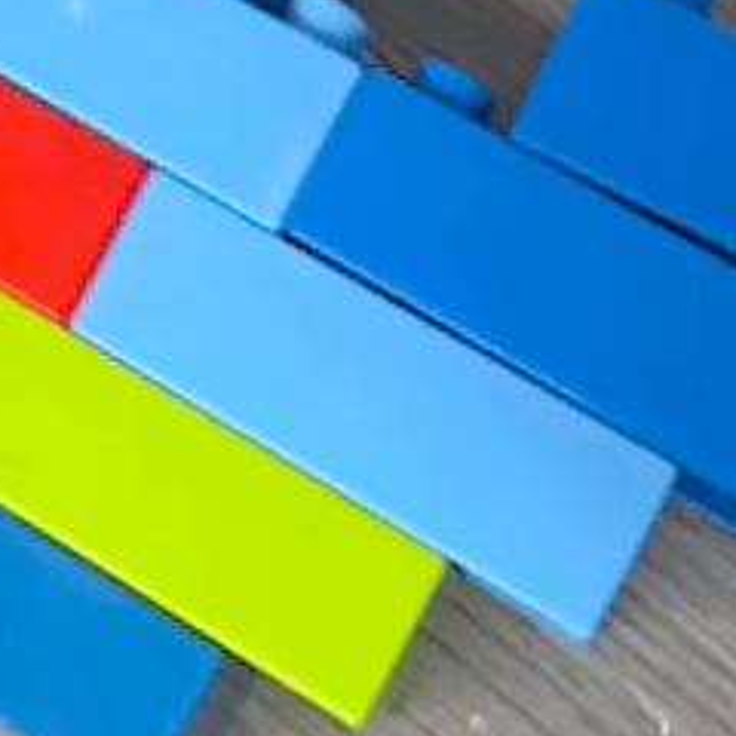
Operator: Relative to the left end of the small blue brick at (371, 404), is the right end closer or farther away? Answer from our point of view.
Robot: closer
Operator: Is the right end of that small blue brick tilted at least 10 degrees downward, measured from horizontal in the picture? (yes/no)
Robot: yes
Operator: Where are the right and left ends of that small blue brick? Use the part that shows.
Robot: (634, 566) and (112, 245)
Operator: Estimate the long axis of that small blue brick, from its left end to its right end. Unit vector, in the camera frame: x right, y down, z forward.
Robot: [0.86, 0.49, -0.17]
